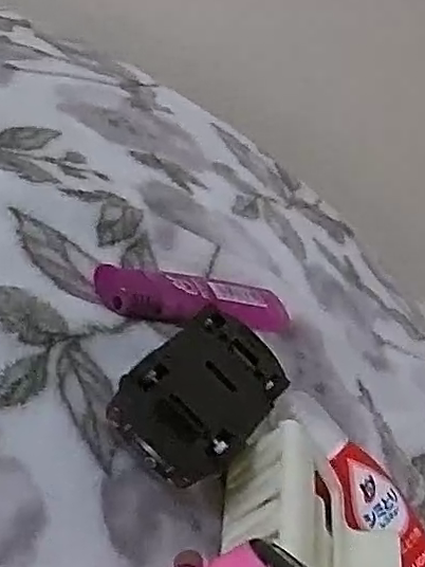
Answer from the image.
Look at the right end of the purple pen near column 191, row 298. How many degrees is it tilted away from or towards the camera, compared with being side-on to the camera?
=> away from the camera by 42 deg
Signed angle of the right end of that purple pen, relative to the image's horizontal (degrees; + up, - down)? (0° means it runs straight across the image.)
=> -6
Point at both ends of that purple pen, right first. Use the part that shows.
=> column 290, row 311 and column 92, row 291
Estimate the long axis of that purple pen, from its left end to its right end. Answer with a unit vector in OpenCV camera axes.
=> x=0.74, y=0.05, z=0.68
